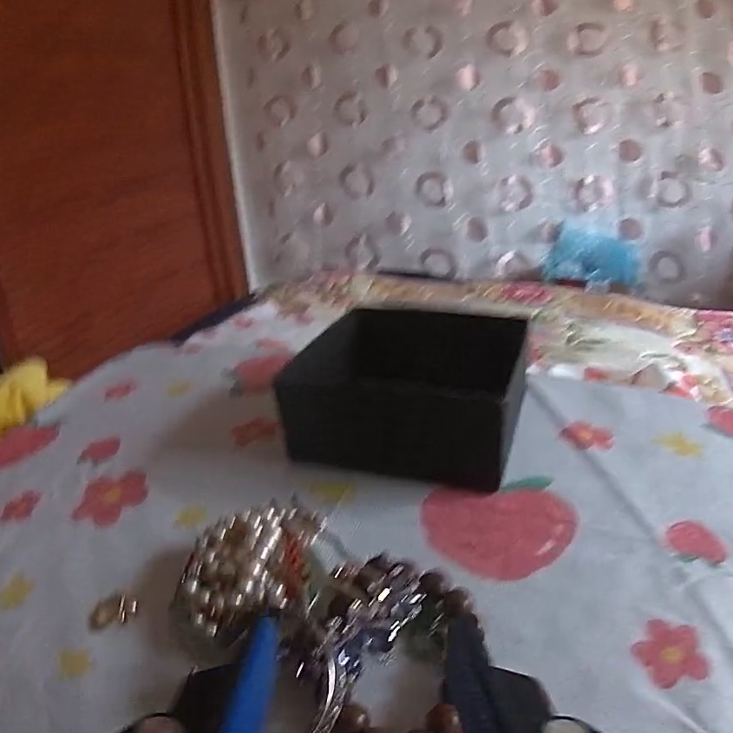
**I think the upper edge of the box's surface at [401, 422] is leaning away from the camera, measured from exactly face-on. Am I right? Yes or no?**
No

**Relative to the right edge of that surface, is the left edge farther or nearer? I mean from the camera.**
Farther

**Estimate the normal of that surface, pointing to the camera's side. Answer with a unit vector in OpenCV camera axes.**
(-0.35, 0.41, -0.84)

